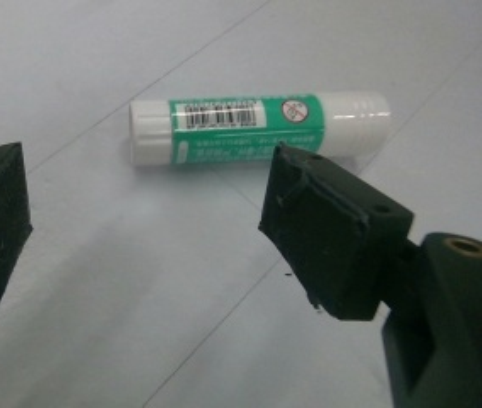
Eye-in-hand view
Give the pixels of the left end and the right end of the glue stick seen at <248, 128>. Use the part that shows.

<131, 139> and <390, 115>

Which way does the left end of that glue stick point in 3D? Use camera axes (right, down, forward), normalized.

(-0.94, 0.09, -0.32)

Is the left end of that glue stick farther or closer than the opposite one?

Closer

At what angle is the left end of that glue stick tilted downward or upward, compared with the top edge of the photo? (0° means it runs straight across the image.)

5° downward

